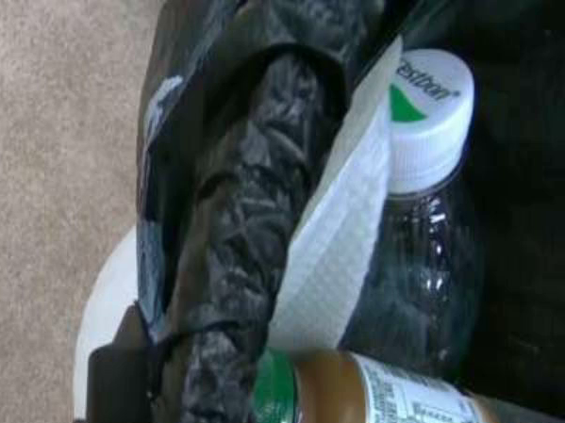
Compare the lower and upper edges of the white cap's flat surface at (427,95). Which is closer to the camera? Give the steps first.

Normal (right, down, forward): (0.12, -0.59, -0.80)
Result: The lower edge

